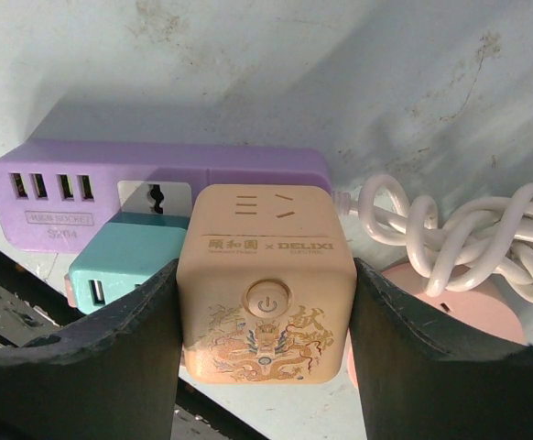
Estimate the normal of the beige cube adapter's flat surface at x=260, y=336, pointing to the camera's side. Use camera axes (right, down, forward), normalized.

x=0.02, y=0.36, z=-0.93

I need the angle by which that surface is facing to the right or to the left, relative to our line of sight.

to the right by 1 deg

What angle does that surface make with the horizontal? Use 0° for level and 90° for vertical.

7 deg

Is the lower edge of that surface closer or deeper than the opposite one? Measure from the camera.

deeper

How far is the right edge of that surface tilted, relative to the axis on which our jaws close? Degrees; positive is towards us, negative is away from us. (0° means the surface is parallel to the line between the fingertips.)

-2

